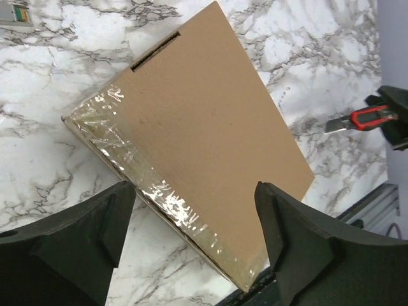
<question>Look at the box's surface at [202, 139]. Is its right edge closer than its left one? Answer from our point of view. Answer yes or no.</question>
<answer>No</answer>
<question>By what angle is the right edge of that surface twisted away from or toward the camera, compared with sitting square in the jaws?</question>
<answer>34° away</answer>
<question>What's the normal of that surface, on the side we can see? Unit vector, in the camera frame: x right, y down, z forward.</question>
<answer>[0.55, 0.03, -0.83]</answer>
